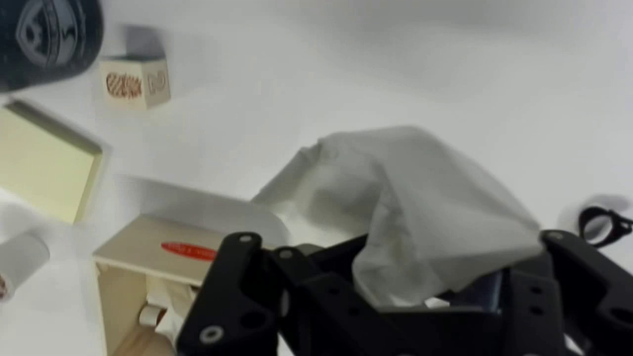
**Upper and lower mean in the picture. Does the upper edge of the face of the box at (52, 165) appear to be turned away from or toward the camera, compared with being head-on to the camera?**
Toward.

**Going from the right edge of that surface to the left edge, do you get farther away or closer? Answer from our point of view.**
Farther away.

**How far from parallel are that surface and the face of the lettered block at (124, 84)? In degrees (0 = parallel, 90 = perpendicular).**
2 deg.

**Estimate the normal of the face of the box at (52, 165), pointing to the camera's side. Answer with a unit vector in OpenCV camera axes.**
(-0.14, 0.40, -0.91)

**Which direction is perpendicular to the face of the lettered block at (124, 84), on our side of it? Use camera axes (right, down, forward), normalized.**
(-0.15, 0.43, -0.89)

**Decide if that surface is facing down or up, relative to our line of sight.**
Down.

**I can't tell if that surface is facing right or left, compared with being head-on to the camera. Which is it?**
Left.

